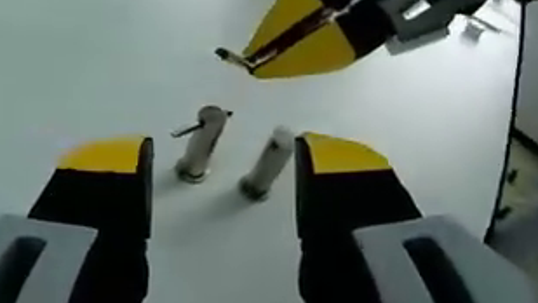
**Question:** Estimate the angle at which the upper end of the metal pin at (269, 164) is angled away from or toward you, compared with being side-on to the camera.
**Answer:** toward by 45°

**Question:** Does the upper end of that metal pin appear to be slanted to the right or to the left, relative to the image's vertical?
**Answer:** right

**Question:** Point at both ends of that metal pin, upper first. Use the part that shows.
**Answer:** (289, 129) and (247, 198)

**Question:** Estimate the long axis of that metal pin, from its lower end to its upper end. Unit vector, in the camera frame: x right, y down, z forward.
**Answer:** [0.35, -0.64, -0.68]

